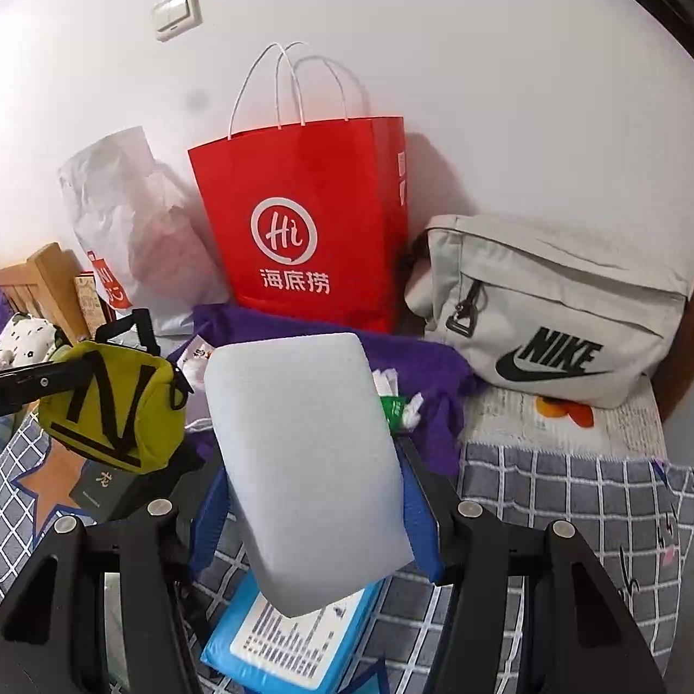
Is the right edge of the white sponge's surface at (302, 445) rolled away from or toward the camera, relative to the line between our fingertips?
away

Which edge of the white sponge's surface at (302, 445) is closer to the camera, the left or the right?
left

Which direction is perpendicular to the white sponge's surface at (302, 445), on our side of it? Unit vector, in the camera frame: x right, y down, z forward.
(0.29, -0.44, -0.85)

